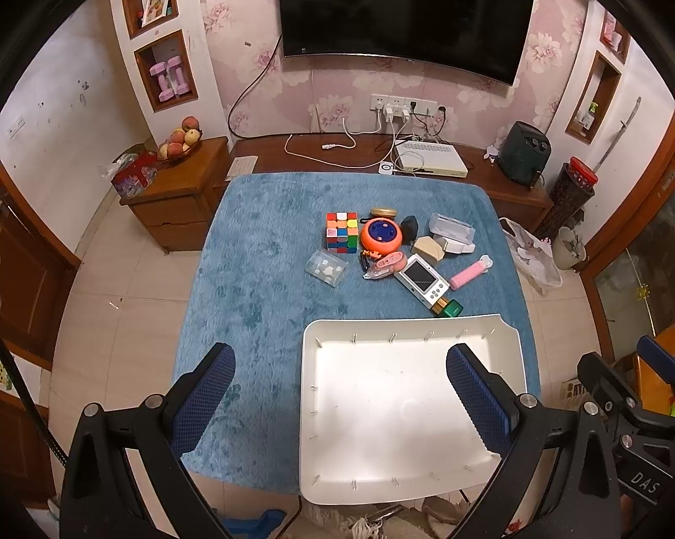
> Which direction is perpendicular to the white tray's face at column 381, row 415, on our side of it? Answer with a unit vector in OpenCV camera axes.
[0.00, -0.50, -0.86]
